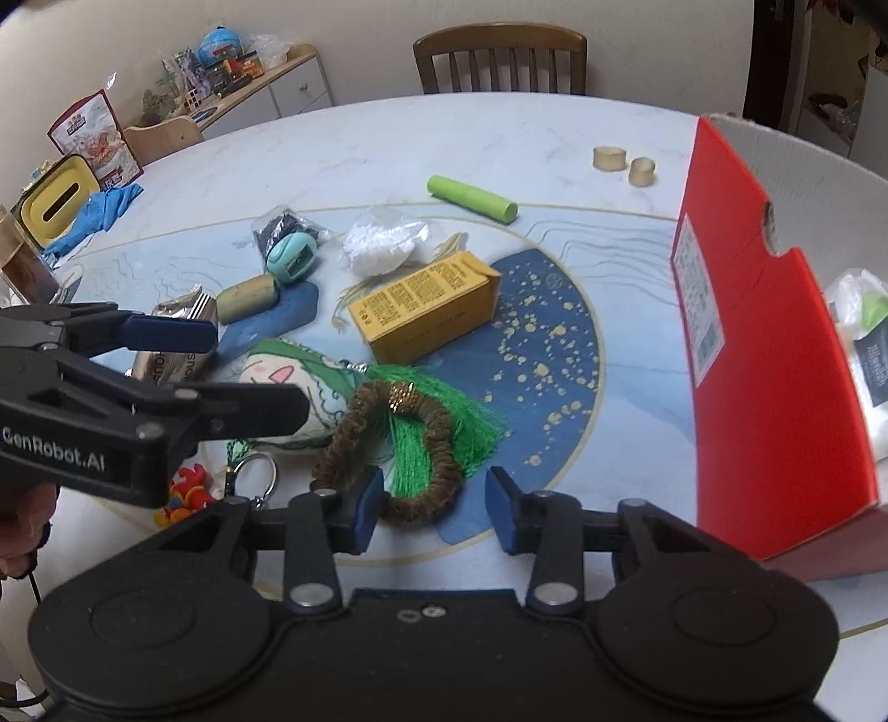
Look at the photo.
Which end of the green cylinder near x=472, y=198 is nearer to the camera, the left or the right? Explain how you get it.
Ends: right x=516, y=216; left x=427, y=182
Axis, left to right (right, down, forward): x=0.70, y=0.51, z=-0.49
Result: The right end
